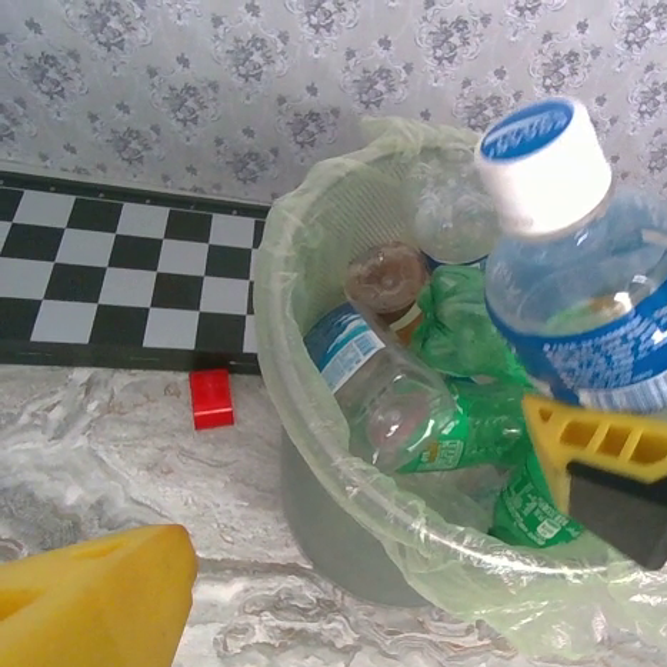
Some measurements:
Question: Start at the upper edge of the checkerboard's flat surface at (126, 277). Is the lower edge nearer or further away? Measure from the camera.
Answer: Nearer.

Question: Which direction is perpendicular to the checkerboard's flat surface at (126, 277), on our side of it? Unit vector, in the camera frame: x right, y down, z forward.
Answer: x=0.13, y=-0.53, z=-0.84

